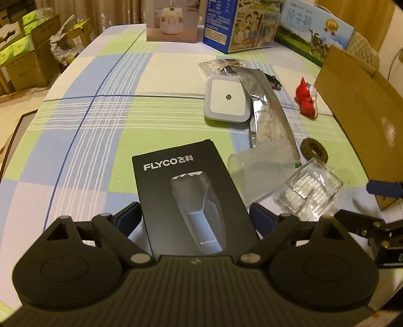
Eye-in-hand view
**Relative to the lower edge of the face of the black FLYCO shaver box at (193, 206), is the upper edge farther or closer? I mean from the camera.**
Farther.

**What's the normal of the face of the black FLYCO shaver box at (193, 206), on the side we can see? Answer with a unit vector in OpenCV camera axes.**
[0.11, -0.57, -0.81]

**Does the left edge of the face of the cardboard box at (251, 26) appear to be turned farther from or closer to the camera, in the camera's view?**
Closer to the camera.

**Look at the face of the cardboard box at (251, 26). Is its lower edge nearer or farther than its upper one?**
Farther.

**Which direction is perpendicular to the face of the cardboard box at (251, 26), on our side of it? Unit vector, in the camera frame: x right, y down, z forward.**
[0.64, 0.68, -0.36]

